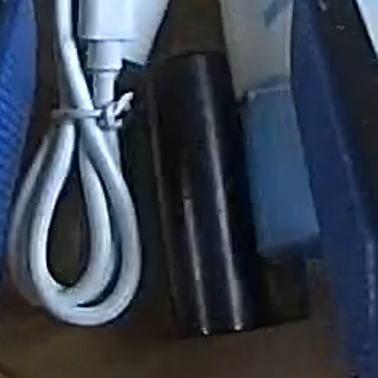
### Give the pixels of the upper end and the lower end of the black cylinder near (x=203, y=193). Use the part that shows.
(x=186, y=51) and (x=221, y=334)

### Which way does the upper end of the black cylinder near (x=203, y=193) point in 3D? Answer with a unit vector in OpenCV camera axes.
x=-0.12, y=-0.99, z=0.10

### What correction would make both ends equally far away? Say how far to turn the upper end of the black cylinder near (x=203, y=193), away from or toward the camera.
turn it 6 degrees toward the camera

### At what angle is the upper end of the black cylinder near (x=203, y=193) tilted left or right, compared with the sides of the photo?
7 degrees left

